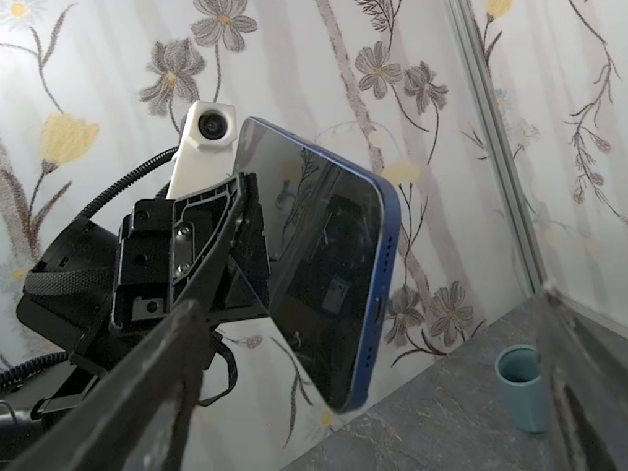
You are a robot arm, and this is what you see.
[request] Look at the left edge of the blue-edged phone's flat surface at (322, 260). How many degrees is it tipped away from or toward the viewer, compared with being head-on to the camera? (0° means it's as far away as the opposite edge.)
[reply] 62° away from the viewer
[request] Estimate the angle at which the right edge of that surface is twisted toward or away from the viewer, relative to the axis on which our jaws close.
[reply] 57° toward the viewer
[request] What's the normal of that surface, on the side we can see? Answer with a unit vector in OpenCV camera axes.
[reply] [-0.90, -0.02, -0.44]
